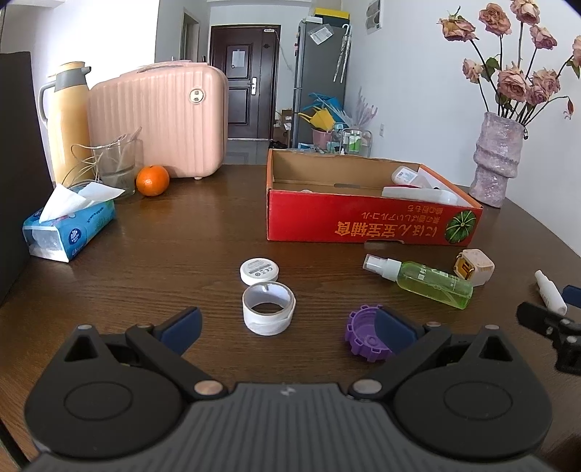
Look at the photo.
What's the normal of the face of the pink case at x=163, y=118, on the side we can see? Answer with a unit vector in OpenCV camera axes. [0.12, 0.52, -0.84]
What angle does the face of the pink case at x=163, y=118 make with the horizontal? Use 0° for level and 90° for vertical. 89 degrees
